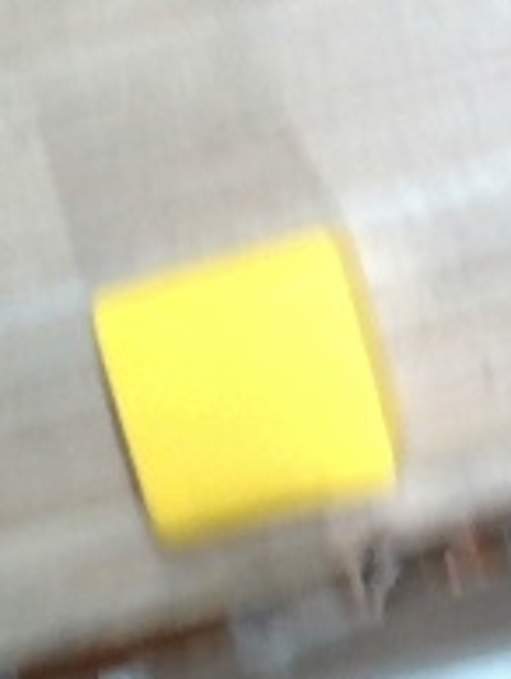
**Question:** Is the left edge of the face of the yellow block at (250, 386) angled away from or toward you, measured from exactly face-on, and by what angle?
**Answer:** 8 deg away

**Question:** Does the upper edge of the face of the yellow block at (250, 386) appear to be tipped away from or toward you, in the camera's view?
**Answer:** toward

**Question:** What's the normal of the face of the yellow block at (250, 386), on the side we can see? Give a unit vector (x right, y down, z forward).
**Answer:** x=-0.13, y=0.11, z=-0.99

